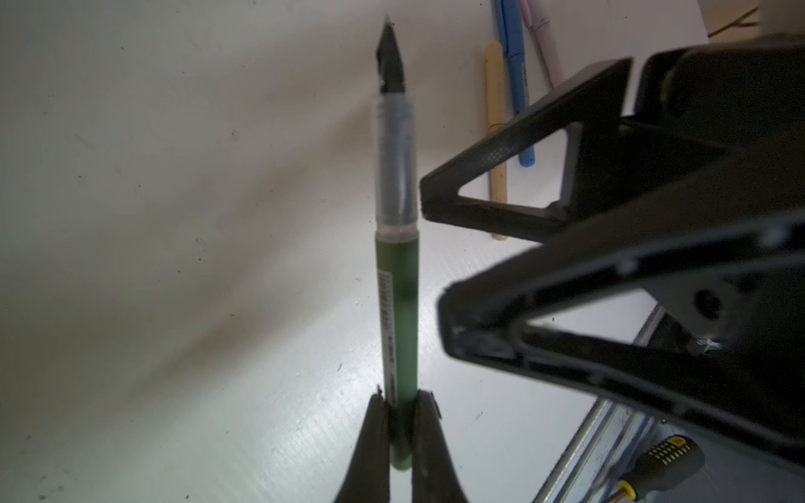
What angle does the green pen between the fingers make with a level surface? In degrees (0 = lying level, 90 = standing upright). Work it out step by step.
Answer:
Ends: lower x=401, y=469; upper x=395, y=18
Axis, upper to lower (right, down, forward): [0.01, 0.95, 0.33]
Up: [0.41, -0.03, -0.91]
Result: 19°.
